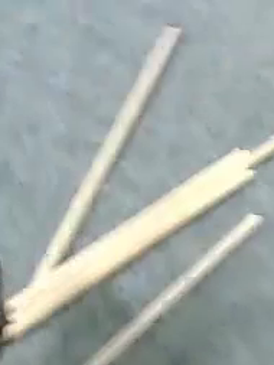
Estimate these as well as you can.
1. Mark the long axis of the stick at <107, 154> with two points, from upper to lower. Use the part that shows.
<176, 27> and <39, 282>
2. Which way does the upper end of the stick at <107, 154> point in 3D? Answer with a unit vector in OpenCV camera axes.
[0.41, -0.81, 0.41]
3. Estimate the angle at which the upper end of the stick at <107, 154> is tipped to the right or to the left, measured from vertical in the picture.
28° to the right
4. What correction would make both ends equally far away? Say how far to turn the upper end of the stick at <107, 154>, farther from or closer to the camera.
Turn it 26° closer to the camera
